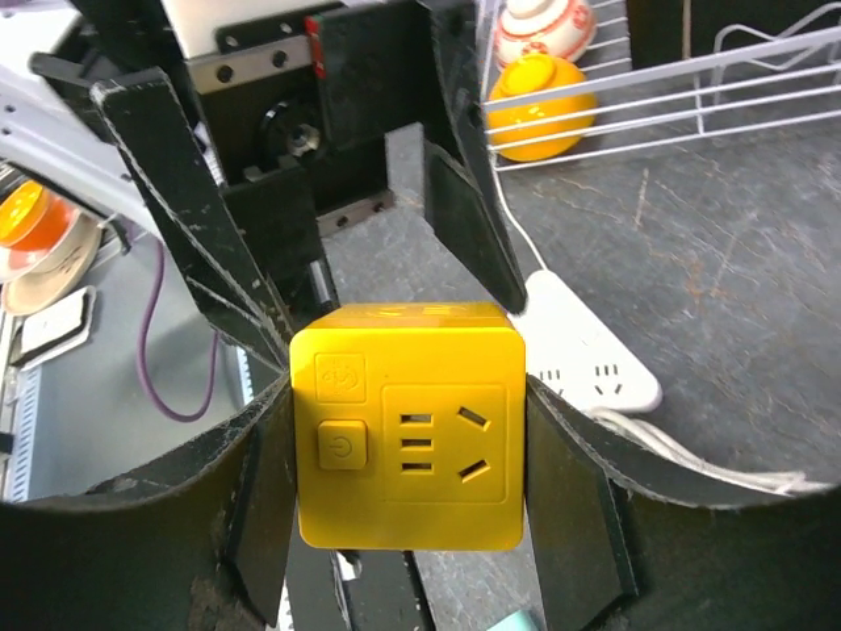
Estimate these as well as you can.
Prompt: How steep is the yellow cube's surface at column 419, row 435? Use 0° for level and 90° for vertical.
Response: 35°

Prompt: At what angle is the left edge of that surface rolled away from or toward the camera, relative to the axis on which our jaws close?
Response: 4° away

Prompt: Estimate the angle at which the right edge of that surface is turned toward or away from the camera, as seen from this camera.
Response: 4° toward

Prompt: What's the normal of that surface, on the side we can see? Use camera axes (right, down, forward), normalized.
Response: [-0.07, 0.05, -1.00]

